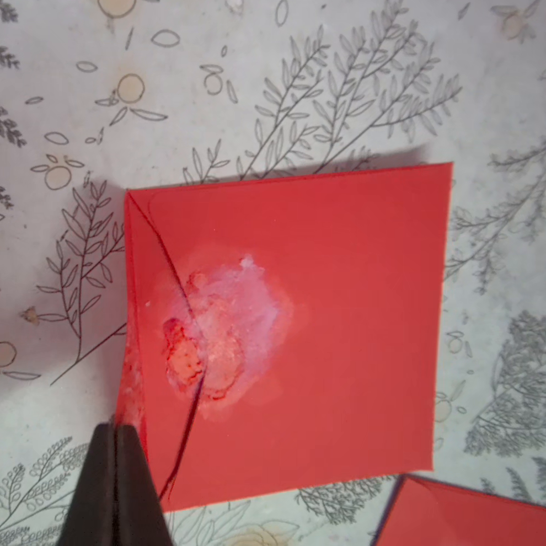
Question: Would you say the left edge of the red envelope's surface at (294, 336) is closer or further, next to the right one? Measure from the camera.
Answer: Closer

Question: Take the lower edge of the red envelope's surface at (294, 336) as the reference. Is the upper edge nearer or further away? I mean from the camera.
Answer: Nearer

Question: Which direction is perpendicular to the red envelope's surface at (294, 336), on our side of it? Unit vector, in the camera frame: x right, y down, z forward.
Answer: (0.48, 0.25, -0.84)

